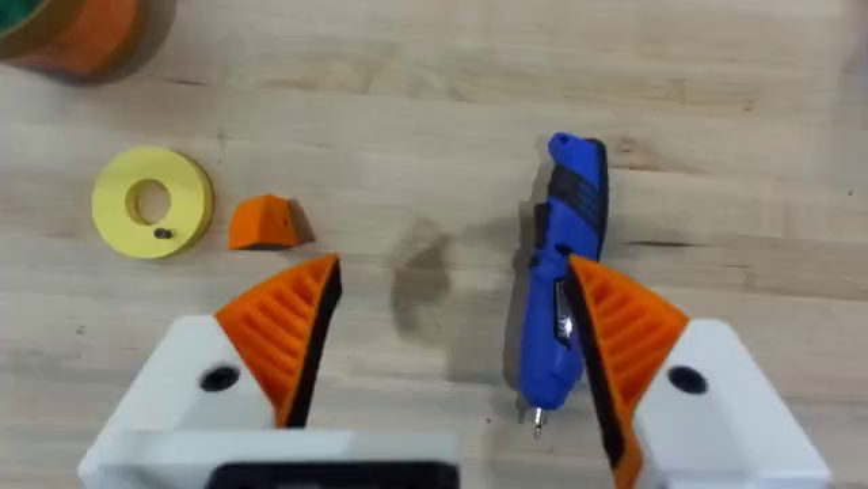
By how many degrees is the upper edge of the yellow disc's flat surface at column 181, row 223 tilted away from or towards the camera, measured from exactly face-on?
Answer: away from the camera by 4 degrees
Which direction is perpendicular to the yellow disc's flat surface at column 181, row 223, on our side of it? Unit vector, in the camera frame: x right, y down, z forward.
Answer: x=-0.02, y=-0.02, z=-1.00
